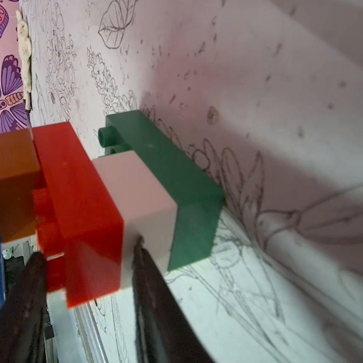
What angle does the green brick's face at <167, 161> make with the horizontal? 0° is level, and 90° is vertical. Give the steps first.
Normal (right, down, forward): (0.13, -0.76, -0.64)
Up: (-0.81, 0.23, -0.53)
Result: 87 deg

